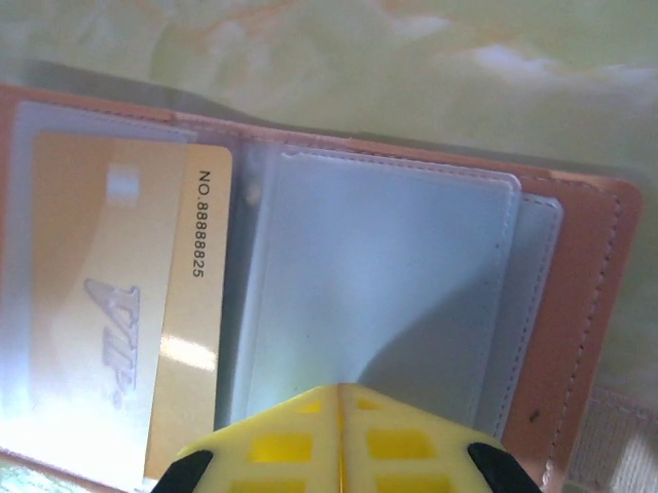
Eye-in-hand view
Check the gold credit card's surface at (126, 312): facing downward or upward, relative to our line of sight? Down.
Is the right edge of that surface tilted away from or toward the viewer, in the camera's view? Toward.
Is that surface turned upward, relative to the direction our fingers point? Yep.
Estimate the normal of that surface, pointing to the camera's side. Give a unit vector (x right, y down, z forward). [-0.24, 0.11, -0.96]
